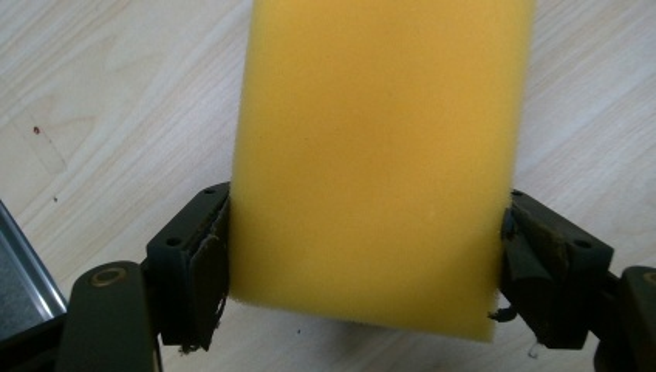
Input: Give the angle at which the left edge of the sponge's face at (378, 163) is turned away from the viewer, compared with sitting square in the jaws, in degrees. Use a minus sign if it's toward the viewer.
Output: 5
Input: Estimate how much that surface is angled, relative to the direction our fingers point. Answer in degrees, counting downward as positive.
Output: -15
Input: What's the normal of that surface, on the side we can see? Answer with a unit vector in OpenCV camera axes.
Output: (-0.09, 0.04, -1.00)
